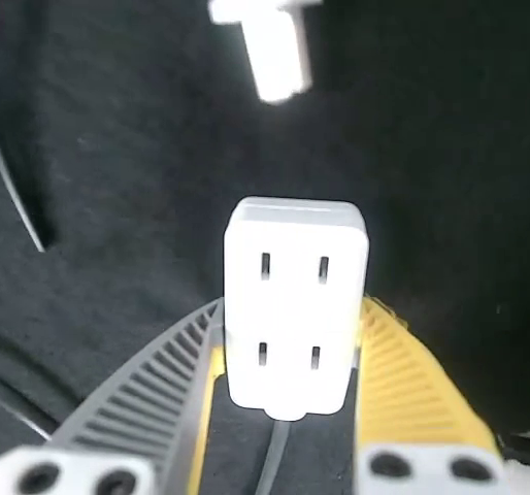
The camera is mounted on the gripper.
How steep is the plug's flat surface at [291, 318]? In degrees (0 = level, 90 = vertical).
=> 3°
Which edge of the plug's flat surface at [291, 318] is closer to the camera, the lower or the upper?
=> upper
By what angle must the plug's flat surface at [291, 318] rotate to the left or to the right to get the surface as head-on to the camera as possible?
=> turn it 5° right
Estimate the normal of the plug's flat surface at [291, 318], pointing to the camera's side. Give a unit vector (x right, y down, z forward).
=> x=-0.12, y=0.40, z=-0.91
